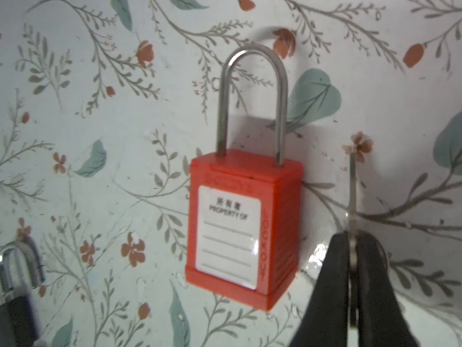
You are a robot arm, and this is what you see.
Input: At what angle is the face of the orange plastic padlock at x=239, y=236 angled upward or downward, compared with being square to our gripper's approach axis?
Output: up by 25 degrees
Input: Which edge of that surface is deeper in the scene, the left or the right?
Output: left
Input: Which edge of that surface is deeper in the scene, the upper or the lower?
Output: lower
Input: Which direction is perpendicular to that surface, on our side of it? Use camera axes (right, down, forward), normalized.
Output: x=-0.64, y=0.25, z=-0.73
